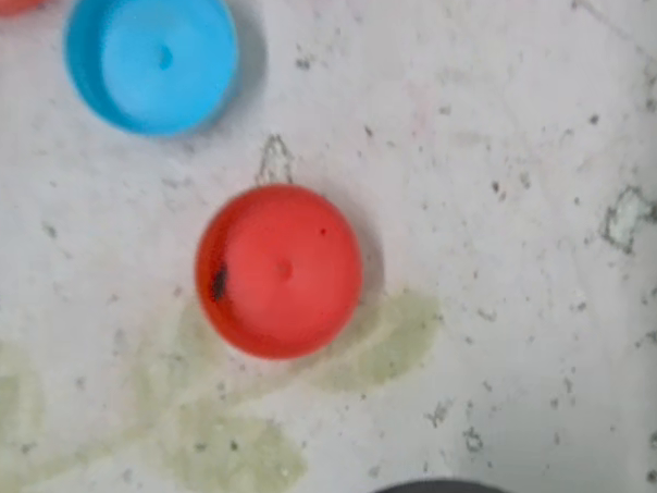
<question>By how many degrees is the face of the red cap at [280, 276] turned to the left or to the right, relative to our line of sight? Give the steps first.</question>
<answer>Normal (right, down, forward): [-0.01, 0.00, -1.00]
Result: Left by 4°.</answer>
